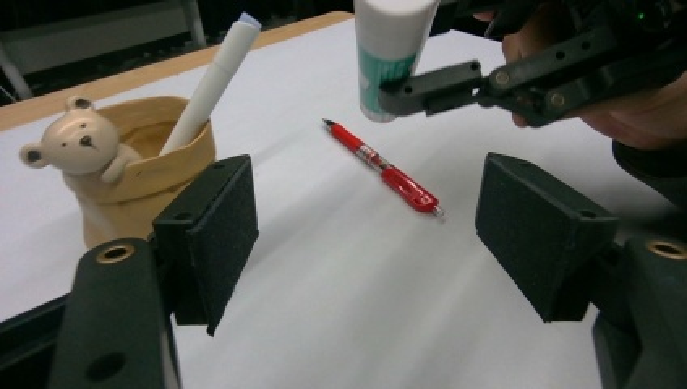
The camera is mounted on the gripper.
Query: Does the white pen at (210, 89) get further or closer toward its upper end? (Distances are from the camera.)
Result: closer
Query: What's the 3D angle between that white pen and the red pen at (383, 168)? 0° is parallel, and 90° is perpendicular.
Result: 86 degrees
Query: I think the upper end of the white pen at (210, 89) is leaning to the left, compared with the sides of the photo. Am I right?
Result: no
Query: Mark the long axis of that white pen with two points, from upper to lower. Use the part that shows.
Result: (252, 18) and (169, 159)
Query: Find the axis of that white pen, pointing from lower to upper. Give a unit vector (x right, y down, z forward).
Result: (0.60, -0.75, -0.28)
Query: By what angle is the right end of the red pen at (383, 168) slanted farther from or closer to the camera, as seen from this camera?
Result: 37 degrees closer
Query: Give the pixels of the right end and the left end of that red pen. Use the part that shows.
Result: (441, 217) and (325, 119)
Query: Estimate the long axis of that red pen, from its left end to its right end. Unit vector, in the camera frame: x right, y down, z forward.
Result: (0.56, 0.57, -0.60)
